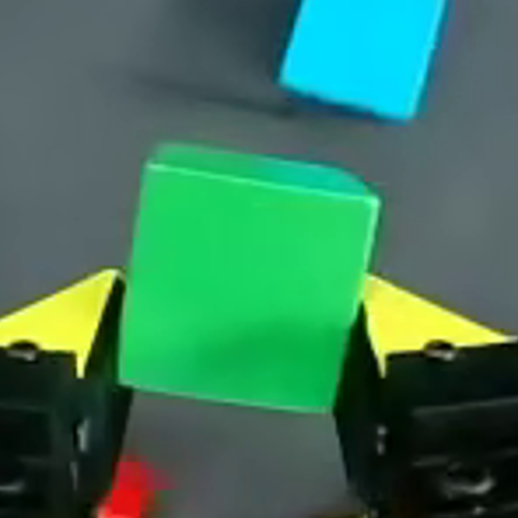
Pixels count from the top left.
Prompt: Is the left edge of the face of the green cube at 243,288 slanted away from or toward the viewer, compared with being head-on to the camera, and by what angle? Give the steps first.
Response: Normal (right, down, forward): [0.02, 0.27, -0.96]
Result: 0 deg

